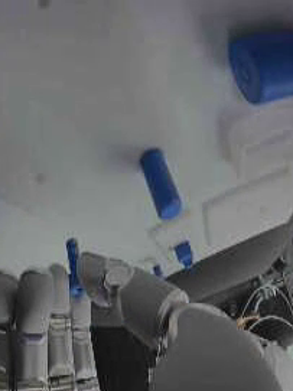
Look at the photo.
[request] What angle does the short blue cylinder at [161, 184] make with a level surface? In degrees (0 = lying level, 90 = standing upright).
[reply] 88 deg
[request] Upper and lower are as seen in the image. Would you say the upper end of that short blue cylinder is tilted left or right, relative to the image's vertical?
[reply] left
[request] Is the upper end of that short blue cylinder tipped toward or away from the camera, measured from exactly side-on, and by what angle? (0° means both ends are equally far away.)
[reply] away from the camera by 37 deg
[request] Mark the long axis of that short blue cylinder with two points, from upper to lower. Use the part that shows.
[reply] [146, 150] and [173, 217]
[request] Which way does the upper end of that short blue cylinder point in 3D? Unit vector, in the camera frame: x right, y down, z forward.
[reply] (-0.32, -0.75, 0.58)
